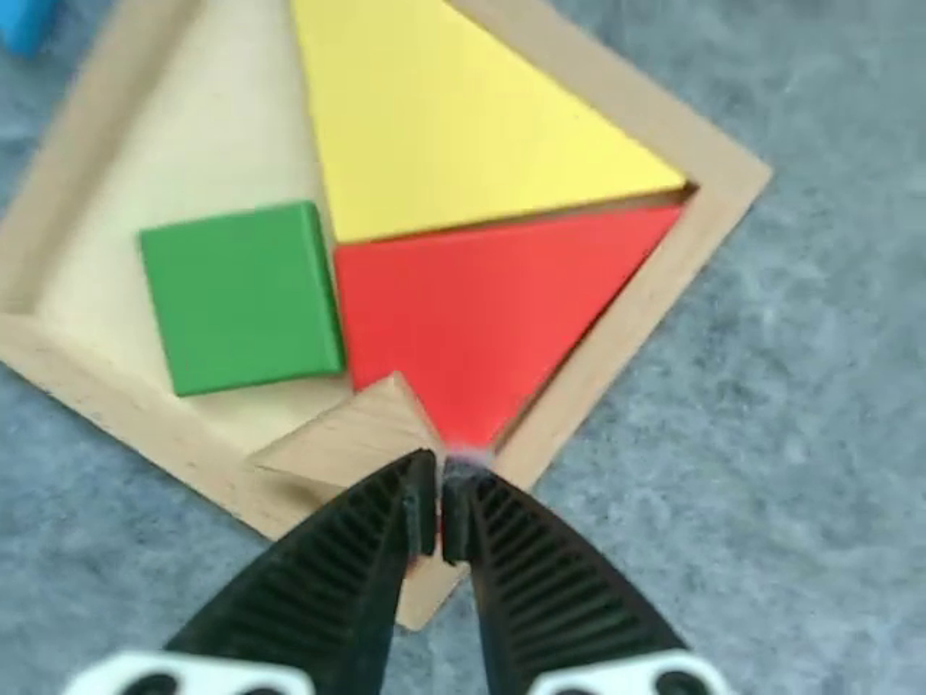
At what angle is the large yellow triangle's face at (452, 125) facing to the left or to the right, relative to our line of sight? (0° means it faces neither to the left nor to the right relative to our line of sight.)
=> left by 5°
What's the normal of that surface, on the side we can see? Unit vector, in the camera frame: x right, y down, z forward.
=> [-0.08, 0.13, -0.99]
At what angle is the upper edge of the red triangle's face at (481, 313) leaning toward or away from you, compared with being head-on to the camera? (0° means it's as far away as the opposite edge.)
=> toward by 6°
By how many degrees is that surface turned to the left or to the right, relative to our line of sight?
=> left by 3°
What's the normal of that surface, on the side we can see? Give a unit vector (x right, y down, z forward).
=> [-0.07, 0.16, -0.98]
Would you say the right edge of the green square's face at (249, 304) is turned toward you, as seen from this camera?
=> yes
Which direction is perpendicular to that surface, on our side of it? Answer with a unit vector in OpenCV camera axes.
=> [-0.09, 0.14, -0.99]
